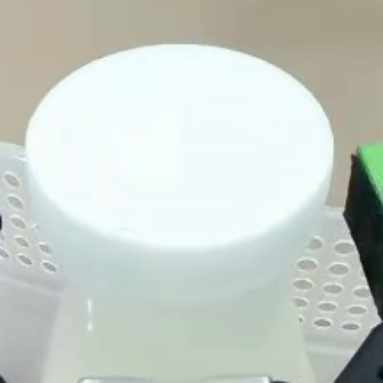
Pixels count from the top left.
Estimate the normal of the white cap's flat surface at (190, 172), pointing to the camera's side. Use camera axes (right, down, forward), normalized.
[0.02, -0.70, -0.71]
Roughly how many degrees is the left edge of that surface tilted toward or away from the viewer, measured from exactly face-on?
toward the viewer by 2 degrees
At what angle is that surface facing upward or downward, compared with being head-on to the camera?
upward by 46 degrees
